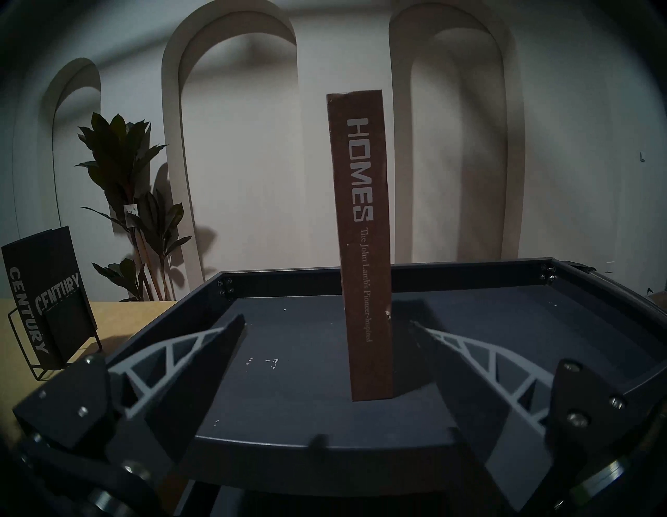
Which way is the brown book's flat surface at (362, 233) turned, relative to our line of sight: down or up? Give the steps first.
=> Normal (right, down, forward): [0.00, 0.28, -0.96]
Result: Down.
